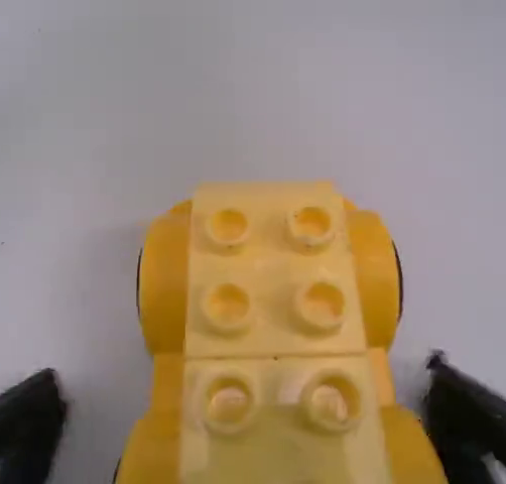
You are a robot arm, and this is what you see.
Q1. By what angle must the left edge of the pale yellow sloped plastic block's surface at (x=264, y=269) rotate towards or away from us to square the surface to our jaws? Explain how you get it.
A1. Normal (right, down, forward): (0.00, -0.50, -0.86)
Line between the fingertips: (1.00, -0.01, 0.02)
Result: Turn it towards us by 1 deg

